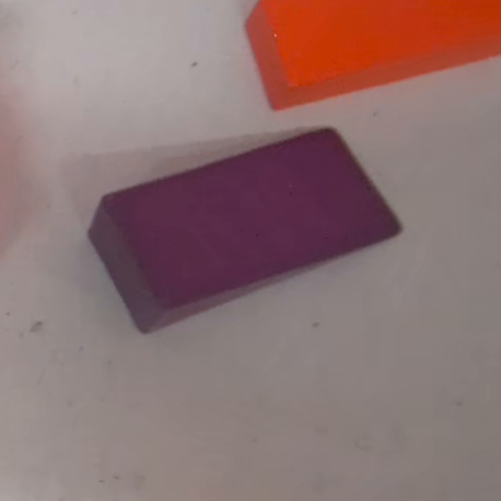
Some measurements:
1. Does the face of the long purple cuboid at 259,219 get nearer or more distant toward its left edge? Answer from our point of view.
nearer
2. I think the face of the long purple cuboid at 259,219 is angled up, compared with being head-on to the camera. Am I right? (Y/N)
Y
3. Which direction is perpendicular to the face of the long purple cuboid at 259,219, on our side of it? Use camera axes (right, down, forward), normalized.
(0.50, -0.36, -0.79)
